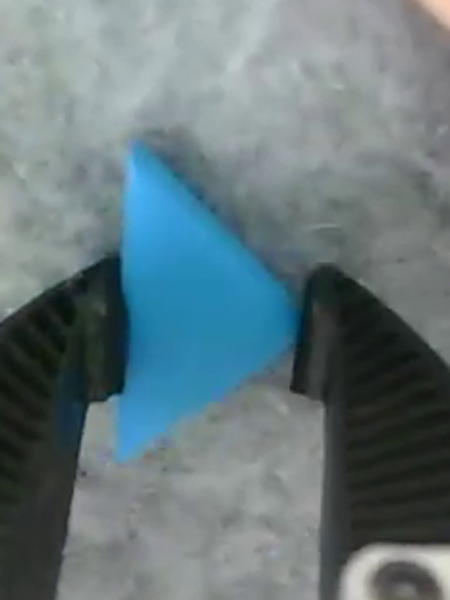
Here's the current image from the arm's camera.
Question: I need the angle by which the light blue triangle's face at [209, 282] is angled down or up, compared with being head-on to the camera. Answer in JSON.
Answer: {"direction": "down", "degrees": 27}

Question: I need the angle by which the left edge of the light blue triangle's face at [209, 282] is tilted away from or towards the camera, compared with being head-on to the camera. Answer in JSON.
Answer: {"direction": "towards", "degrees": 7}

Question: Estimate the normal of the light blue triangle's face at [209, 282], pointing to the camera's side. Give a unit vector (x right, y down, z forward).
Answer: [0.12, 0.46, -0.88]

